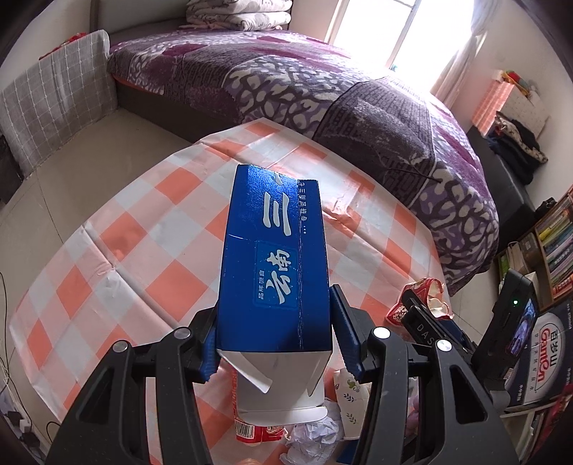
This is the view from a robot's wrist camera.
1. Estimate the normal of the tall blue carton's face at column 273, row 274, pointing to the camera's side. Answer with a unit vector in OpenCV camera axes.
x=0.29, y=-0.43, z=-0.85
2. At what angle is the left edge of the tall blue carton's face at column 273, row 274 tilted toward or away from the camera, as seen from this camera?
14° toward the camera.
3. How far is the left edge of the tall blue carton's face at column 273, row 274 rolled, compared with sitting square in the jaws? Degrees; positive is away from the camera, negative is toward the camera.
-15
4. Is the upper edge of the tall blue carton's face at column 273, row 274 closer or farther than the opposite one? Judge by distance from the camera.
Farther.
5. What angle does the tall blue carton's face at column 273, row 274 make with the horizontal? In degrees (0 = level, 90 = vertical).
6°.
